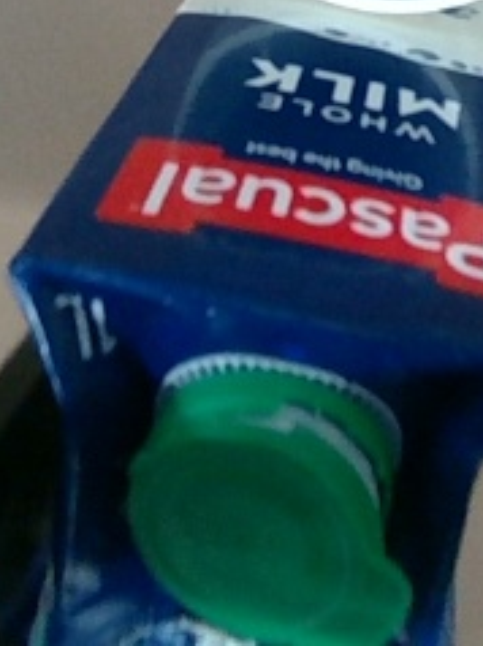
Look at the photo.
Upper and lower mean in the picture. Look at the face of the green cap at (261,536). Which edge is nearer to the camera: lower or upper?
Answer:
the upper edge
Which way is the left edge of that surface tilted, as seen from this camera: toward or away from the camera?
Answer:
away from the camera
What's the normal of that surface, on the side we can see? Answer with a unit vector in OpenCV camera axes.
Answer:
(-0.30, 0.55, -0.78)
